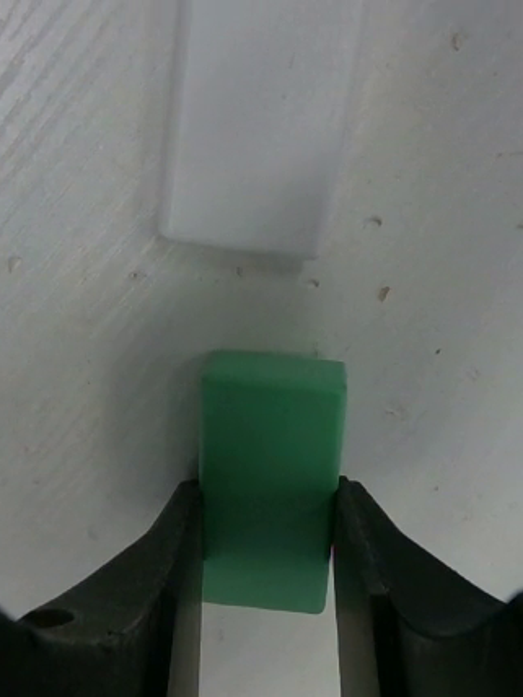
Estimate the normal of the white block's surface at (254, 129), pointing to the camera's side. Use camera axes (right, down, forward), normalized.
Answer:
(0.09, 0.32, -0.94)
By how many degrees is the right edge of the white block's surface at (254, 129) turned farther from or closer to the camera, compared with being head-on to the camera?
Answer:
Farther by 5 deg.
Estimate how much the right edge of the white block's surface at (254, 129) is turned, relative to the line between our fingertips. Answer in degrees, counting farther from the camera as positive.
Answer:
7
